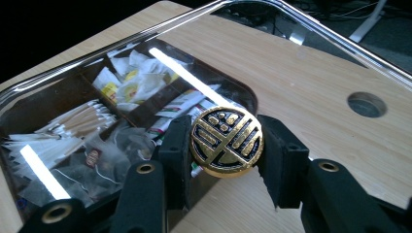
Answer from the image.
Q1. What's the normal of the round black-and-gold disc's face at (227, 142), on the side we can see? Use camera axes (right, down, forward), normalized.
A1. (-0.05, -0.51, -0.86)

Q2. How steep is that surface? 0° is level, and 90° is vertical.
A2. 8°

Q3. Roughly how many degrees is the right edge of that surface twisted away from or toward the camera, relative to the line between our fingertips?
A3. 4° toward

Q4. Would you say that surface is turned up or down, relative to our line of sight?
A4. up

